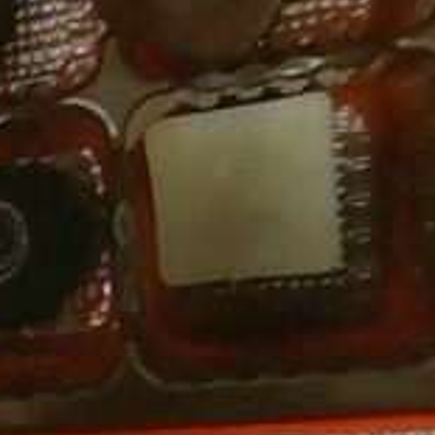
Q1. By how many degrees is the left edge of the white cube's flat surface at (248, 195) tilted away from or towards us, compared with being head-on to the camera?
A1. 8 degrees towards

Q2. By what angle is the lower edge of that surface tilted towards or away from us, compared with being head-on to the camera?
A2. 4 degrees towards

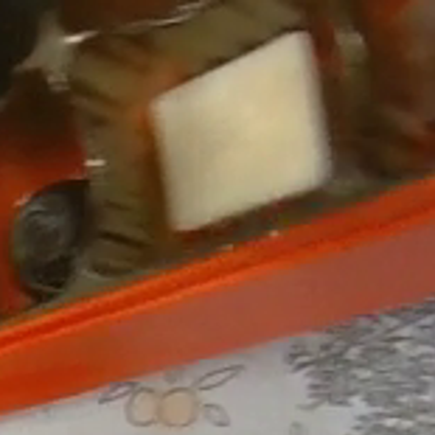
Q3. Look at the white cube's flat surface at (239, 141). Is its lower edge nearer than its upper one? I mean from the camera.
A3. yes

